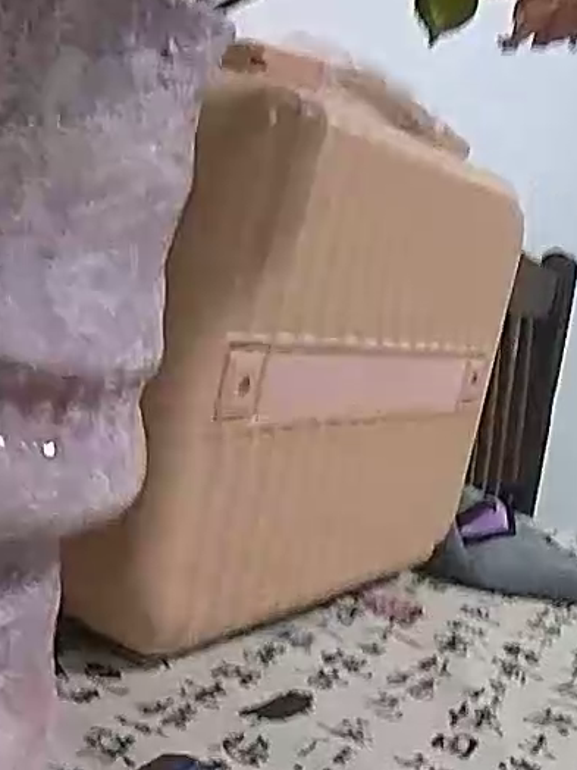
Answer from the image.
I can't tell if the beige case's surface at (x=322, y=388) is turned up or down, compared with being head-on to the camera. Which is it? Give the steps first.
Normal (right, down, forward): x=0.82, y=0.26, z=-0.51
Result: Down
